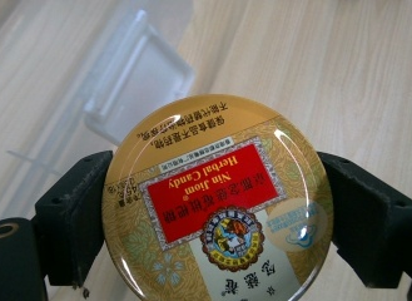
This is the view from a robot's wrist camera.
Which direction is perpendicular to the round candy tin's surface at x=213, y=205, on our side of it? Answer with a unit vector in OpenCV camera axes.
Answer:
(0.08, -0.19, -0.98)
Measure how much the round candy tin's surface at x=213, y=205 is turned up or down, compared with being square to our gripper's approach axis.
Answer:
up by 28 deg
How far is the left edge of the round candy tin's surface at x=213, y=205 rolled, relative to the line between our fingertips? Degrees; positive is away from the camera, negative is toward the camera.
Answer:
-1
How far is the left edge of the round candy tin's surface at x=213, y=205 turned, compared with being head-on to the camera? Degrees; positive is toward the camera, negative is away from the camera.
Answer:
6
